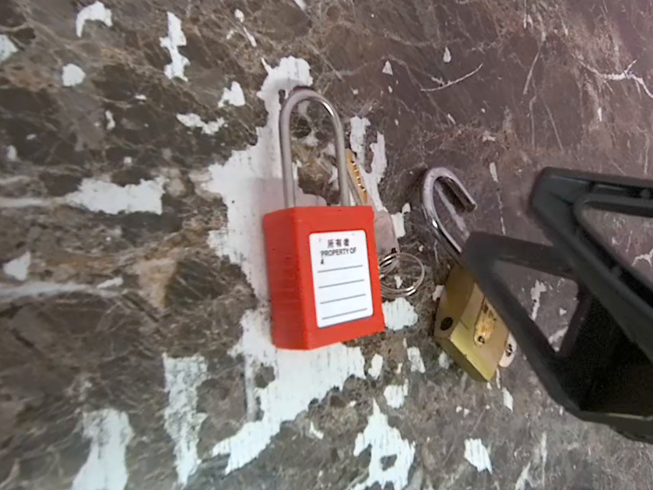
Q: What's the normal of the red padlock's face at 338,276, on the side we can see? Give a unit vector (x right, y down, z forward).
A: x=0.64, y=-0.09, z=-0.76
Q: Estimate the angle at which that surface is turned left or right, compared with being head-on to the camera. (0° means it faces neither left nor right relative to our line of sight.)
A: Right by 41 degrees
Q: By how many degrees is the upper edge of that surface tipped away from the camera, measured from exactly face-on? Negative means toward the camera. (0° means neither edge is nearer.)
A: 4
